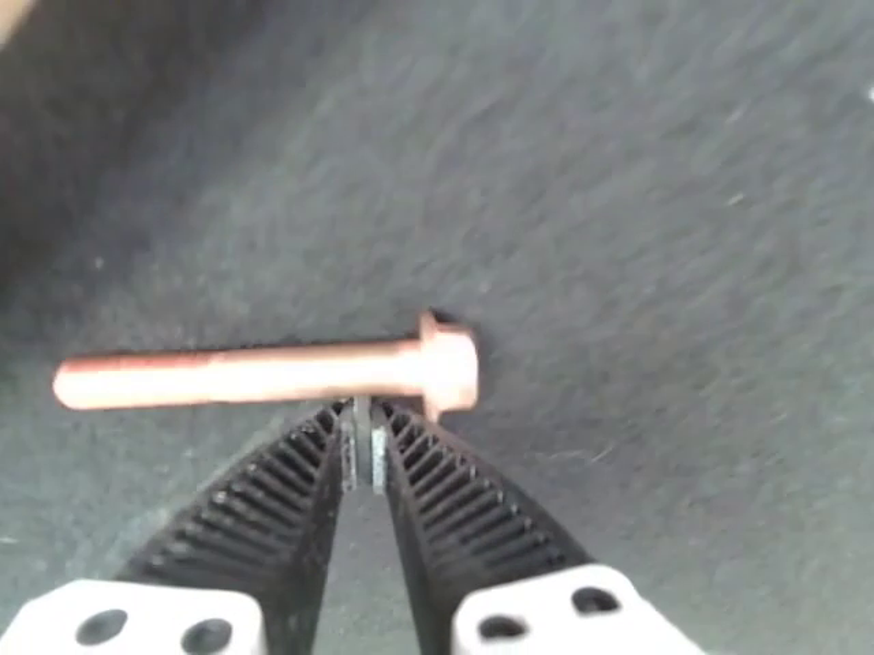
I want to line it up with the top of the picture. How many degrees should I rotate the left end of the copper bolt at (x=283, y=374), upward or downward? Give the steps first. Ends: left (x=53, y=387); right (x=477, y=364)
Result: Turn it 3° up.
